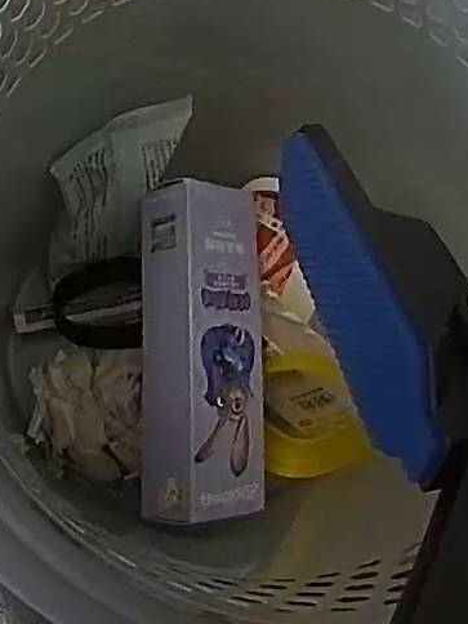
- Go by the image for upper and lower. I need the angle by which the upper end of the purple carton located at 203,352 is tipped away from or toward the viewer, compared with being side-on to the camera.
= 6° away from the viewer
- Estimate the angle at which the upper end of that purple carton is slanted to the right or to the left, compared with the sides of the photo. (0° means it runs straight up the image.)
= 0°
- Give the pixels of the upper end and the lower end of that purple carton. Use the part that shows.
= 199,179 and 201,523
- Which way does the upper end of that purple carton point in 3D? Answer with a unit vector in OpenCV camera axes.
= (-0.05, -0.99, 0.14)
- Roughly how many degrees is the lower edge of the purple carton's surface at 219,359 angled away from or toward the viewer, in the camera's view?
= 8° toward the viewer
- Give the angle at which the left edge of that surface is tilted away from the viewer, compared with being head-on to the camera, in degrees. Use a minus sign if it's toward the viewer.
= -39
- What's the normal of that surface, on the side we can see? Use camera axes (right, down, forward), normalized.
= (0.64, -0.16, -0.75)
